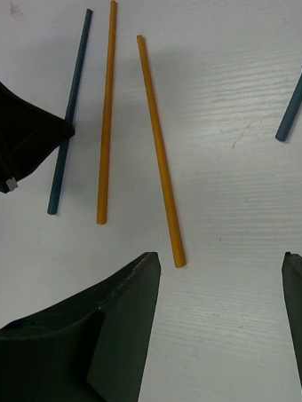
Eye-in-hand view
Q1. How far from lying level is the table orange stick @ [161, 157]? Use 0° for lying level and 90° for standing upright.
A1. 0 deg

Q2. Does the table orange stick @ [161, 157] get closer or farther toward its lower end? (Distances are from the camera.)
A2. closer

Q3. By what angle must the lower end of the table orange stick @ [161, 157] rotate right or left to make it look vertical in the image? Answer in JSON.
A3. {"turn": "left", "degrees": 10}

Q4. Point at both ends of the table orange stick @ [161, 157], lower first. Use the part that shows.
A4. [181, 267] and [140, 35]

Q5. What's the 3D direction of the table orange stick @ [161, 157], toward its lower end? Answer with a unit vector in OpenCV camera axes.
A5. x=0.17, y=0.98, z=-0.07

